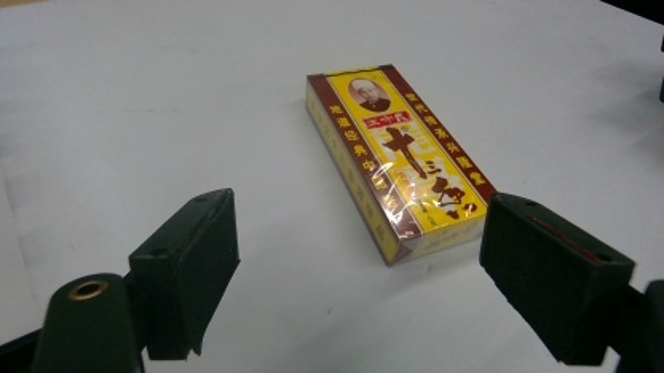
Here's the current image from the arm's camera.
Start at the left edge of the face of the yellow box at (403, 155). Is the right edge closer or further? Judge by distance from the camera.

Further

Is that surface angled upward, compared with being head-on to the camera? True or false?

True

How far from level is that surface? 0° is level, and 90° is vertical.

0°

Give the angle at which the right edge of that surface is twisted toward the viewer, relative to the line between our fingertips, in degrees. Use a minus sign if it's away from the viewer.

-4

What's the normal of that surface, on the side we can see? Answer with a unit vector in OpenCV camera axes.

(0.09, -0.63, -0.77)

